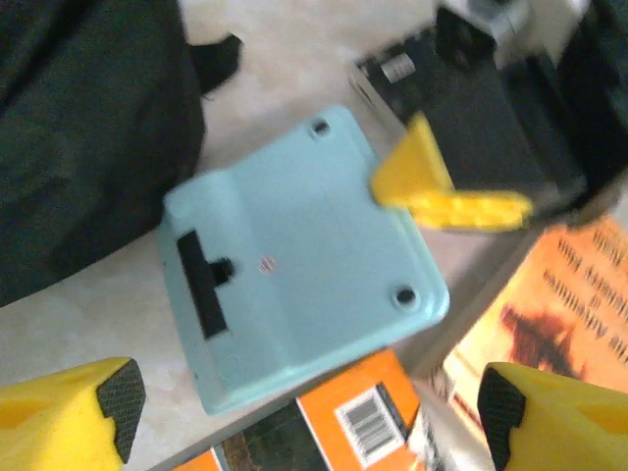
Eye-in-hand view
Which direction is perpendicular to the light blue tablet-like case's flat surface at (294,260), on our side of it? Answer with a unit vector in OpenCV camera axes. x=-0.22, y=-0.29, z=-0.93
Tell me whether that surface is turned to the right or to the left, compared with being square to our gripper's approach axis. to the left
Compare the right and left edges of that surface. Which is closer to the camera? the right edge
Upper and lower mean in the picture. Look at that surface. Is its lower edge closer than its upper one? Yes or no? yes
